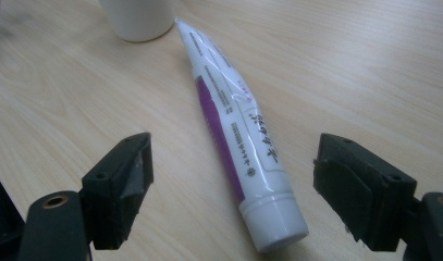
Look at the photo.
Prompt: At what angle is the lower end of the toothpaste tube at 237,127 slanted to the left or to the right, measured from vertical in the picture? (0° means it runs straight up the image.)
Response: To the right by 24 degrees

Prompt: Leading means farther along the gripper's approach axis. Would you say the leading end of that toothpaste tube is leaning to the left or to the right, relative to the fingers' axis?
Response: To the left

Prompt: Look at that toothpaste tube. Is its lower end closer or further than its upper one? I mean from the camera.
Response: Closer

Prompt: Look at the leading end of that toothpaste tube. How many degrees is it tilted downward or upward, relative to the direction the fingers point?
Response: Upward by 37 degrees

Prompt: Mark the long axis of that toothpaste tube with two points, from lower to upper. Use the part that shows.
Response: 288,244 and 187,14

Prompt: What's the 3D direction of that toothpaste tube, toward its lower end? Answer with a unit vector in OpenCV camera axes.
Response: [0.30, 0.79, -0.54]

